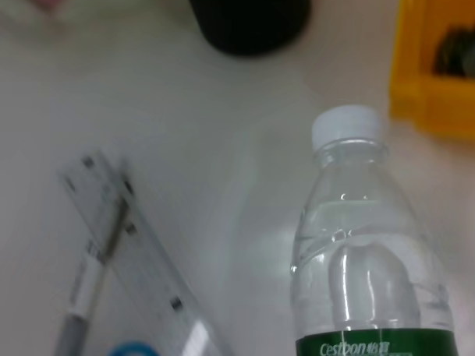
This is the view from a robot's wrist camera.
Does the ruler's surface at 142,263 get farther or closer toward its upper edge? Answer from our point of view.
Farther.

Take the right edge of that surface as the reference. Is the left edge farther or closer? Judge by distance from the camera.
Farther.

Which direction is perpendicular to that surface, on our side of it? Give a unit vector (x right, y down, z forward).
(-0.19, -0.40, -0.89)

